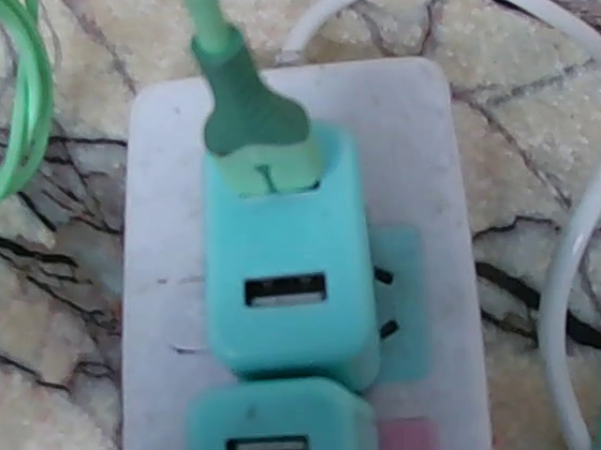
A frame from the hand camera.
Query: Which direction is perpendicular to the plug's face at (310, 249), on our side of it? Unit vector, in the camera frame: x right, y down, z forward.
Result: (-0.11, -0.30, -0.95)
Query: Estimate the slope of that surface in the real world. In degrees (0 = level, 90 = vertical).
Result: 2°.
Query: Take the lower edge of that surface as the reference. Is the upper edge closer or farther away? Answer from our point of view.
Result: Farther away.
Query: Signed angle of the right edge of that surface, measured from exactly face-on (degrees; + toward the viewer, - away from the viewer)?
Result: 6
